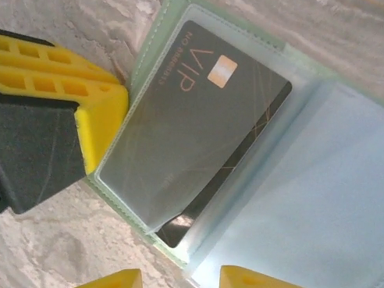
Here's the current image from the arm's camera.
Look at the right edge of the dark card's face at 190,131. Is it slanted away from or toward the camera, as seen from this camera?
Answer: Toward.
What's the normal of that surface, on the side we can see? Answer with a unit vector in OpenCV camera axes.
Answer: [-0.37, -0.01, -0.93]
